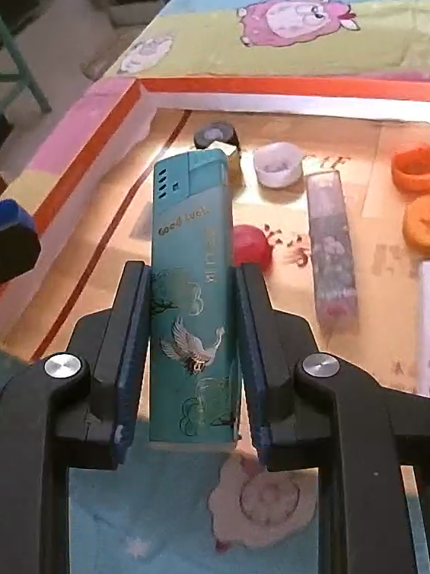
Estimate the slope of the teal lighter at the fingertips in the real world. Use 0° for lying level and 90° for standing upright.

18 degrees

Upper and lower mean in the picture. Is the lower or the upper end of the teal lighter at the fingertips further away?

upper

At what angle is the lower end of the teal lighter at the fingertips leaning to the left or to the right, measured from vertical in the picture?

1 degree right

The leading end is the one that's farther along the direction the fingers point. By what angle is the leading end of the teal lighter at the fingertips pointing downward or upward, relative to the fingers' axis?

45 degrees up

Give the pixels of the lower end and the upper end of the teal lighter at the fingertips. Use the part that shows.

(194, 452) and (190, 144)

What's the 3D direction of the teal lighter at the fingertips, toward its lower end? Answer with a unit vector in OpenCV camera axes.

[0.03, 0.97, -0.24]

